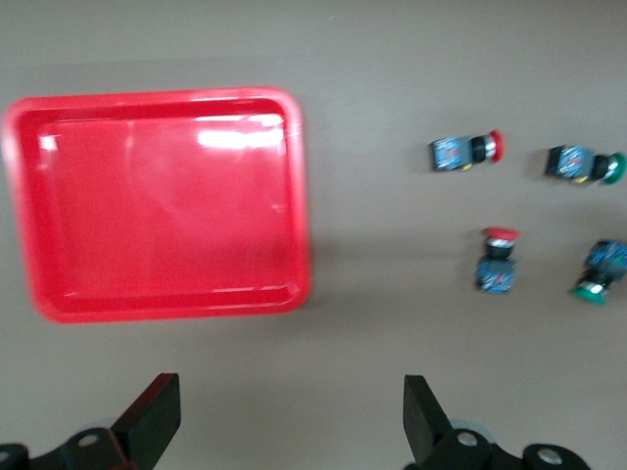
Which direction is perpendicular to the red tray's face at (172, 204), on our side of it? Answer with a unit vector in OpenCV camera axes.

x=0.02, y=0.15, z=-0.99

